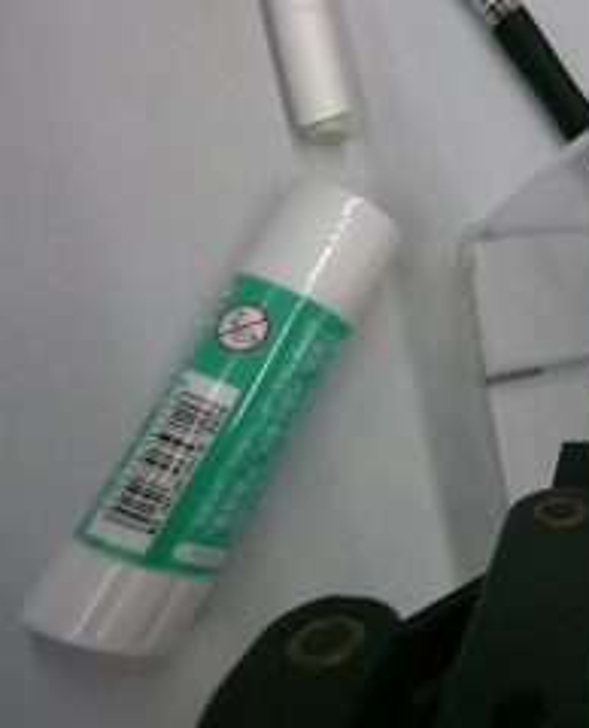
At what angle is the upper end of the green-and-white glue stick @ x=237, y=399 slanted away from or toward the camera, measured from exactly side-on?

Away from the camera by 3°.

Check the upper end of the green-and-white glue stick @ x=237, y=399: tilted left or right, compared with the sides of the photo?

Right.

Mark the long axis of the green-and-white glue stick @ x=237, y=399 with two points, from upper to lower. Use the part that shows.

x=357, y=195 and x=90, y=649

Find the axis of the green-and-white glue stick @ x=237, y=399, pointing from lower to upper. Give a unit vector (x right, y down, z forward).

(0.45, -0.89, 0.11)

